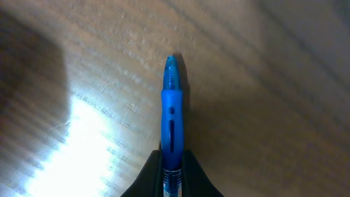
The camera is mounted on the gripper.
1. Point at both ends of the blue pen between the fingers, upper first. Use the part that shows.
(171,56) and (172,196)
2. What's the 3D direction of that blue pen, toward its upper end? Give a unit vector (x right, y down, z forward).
x=-0.01, y=-1.00, z=0.03
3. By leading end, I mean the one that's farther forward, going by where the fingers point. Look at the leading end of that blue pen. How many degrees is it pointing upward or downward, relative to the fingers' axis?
upward by 63 degrees
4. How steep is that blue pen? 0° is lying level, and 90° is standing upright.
9 degrees
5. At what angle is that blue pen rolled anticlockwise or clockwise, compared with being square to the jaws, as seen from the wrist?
anticlockwise by 1 degree
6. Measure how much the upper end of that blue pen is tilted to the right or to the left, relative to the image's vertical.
to the left by 1 degree
